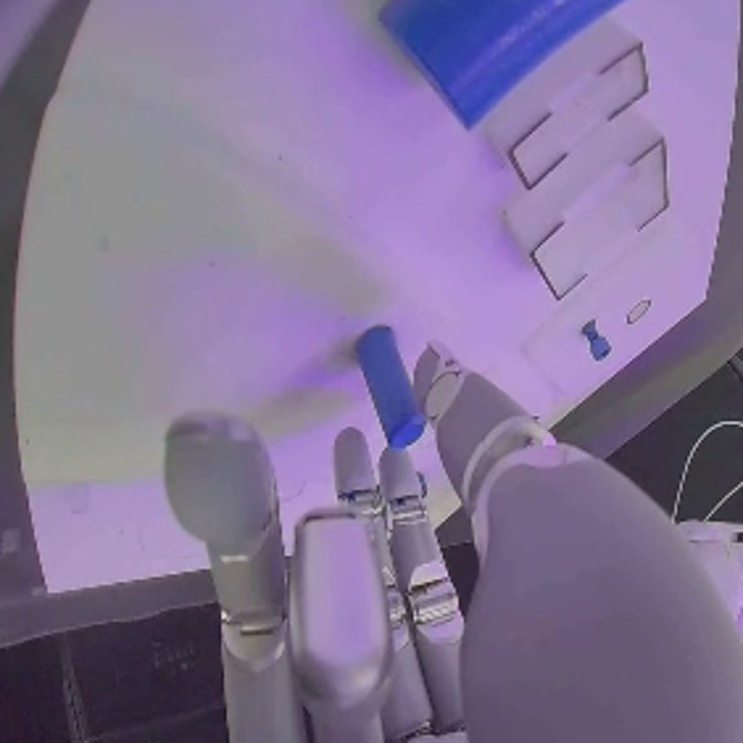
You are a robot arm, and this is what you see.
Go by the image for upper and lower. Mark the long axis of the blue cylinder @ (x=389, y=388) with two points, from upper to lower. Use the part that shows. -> (x=368, y=329) and (x=409, y=445)
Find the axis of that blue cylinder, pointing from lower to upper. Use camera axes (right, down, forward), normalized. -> x=-0.30, y=-0.71, z=0.64
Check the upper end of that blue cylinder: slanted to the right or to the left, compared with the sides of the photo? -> left
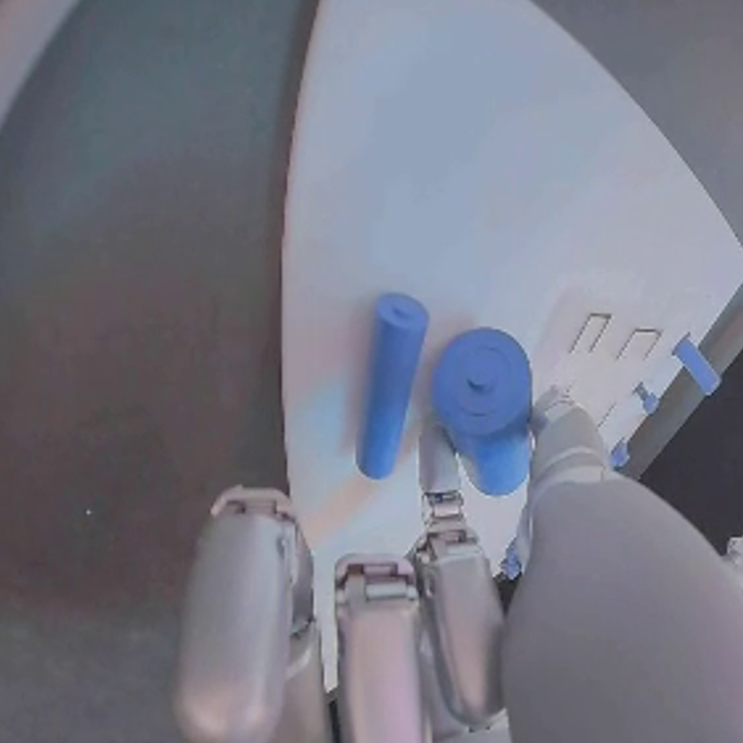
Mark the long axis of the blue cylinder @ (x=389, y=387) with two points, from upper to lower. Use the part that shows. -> (x=406, y=296) and (x=375, y=478)
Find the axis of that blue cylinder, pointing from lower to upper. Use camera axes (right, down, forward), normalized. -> x=0.13, y=-0.79, z=-0.60
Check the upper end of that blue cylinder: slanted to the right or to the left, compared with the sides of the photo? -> right
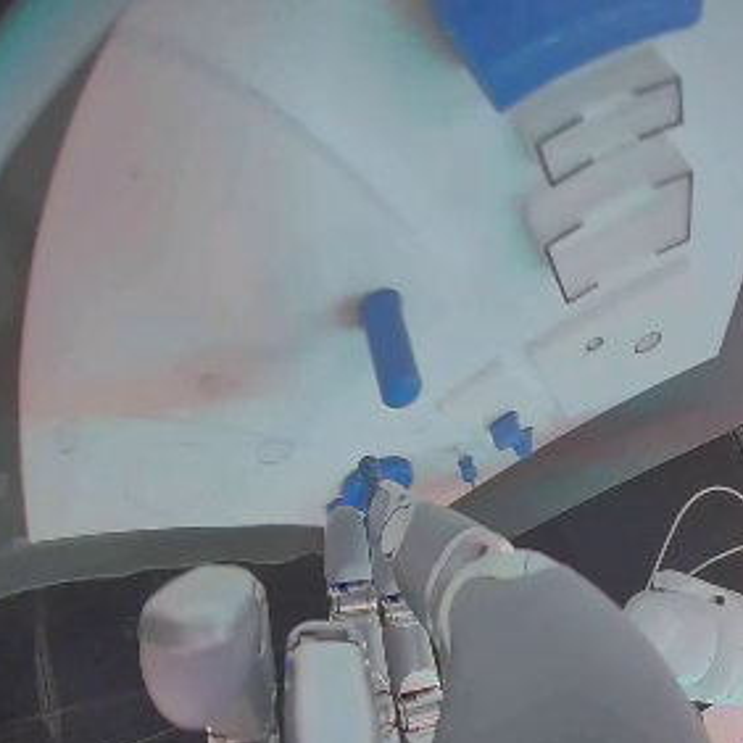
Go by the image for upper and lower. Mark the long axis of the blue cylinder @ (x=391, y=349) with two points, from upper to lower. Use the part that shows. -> (x=375, y=292) and (x=406, y=406)
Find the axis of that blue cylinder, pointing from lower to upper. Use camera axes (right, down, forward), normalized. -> x=-0.22, y=-0.74, z=0.63
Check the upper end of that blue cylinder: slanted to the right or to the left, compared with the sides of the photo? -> left
